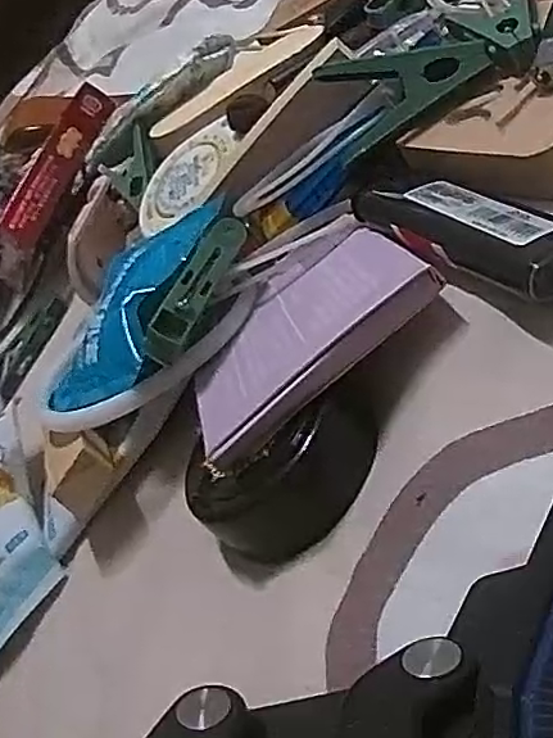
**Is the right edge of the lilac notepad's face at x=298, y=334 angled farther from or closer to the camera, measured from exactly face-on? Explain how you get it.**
Normal (right, down, forward): (-0.60, -0.72, -0.35)
Result: Closer

